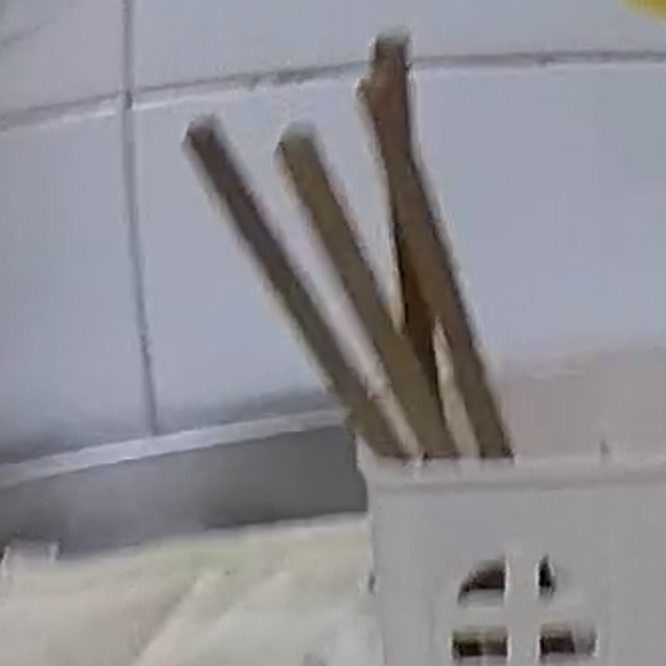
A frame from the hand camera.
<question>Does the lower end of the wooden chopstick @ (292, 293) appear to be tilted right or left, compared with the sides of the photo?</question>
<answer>Right</answer>
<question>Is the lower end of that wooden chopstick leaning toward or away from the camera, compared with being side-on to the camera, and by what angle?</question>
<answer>25° away</answer>
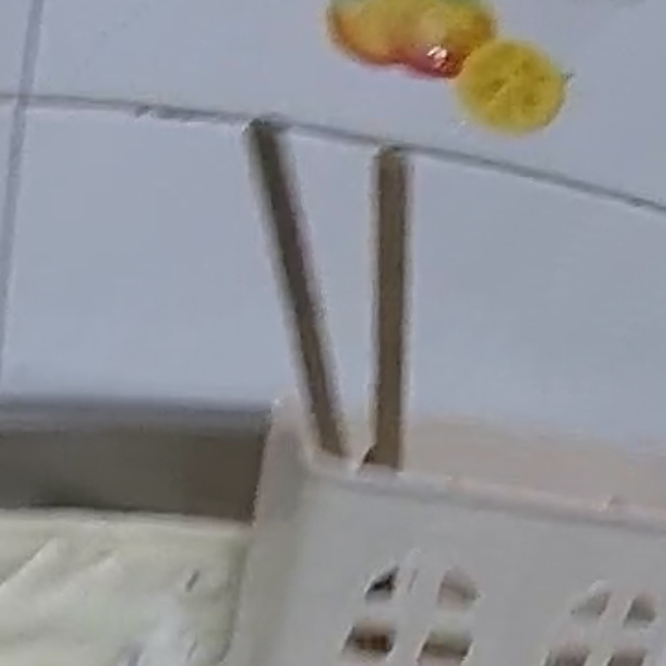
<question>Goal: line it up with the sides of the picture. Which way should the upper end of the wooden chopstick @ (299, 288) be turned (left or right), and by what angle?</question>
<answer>Turn it 12° right</answer>
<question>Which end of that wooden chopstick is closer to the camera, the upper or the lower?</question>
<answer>Upper</answer>
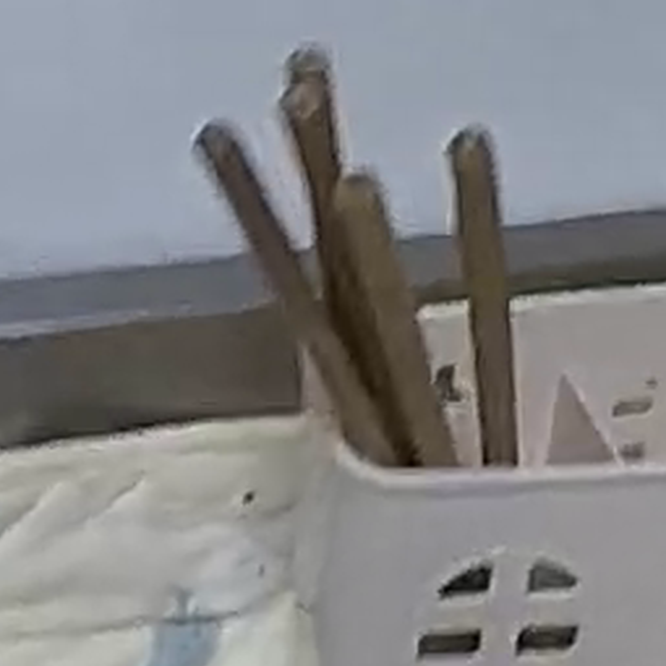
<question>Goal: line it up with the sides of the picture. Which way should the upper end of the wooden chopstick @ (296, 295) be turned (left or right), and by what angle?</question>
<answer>Turn it 28° right</answer>
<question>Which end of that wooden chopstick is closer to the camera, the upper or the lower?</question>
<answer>Upper</answer>
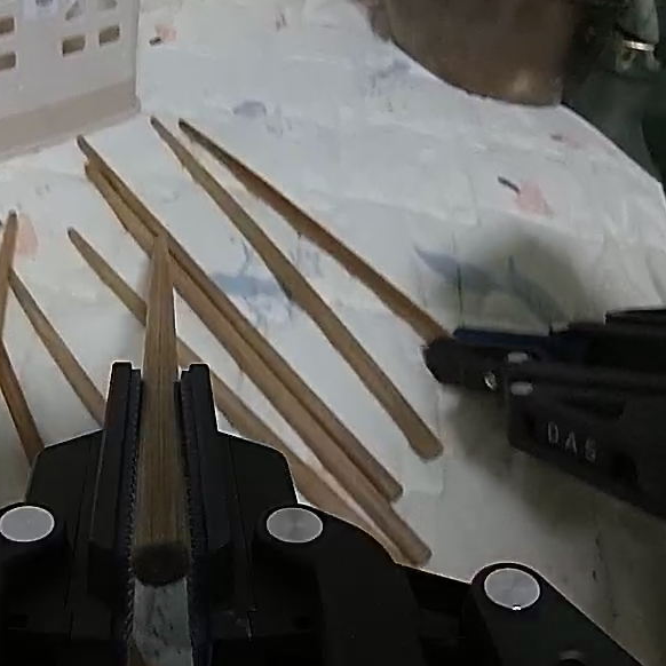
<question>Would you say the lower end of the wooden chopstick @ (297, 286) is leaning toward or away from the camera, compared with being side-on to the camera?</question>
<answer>Toward</answer>
